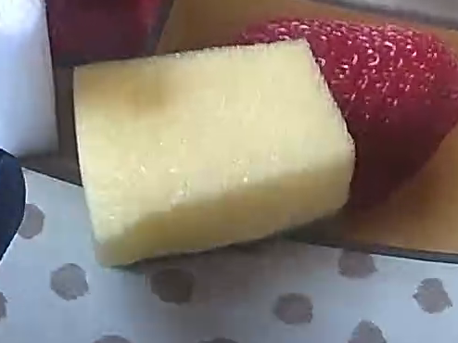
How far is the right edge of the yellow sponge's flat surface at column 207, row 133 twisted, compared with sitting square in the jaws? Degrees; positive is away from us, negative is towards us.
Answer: 4
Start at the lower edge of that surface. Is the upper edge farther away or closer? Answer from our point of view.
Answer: Farther away.
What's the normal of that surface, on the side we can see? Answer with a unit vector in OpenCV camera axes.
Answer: (0.02, -0.49, -0.87)
